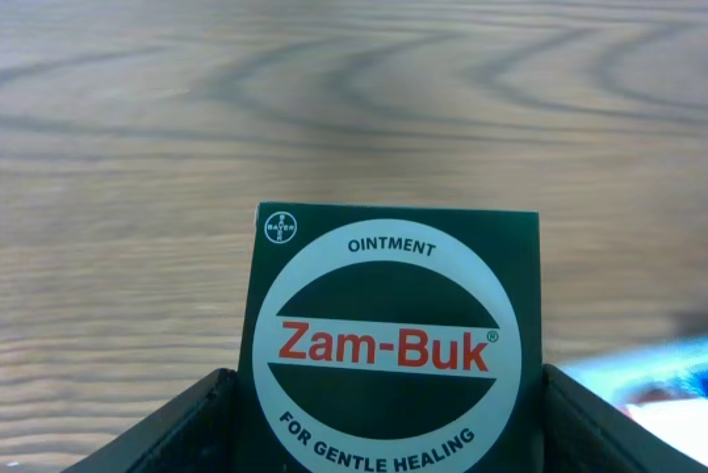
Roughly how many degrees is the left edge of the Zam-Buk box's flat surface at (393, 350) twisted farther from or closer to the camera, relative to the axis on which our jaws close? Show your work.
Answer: Normal (right, down, forward): (-0.11, -0.24, -0.97)
Line between the fingertips: (1.00, 0.01, -0.05)
Result: 3° farther.
